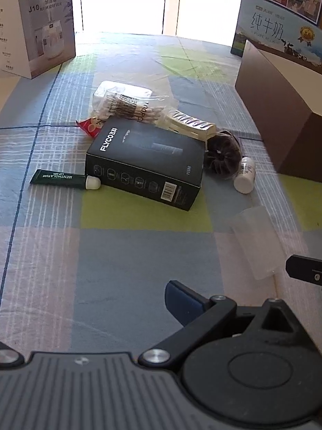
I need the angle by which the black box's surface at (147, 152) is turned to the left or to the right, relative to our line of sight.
to the right by 11 degrees
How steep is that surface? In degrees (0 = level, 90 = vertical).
2 degrees
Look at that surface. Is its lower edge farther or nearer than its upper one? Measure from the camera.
nearer
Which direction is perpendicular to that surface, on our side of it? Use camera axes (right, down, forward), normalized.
[0.20, -0.55, -0.81]
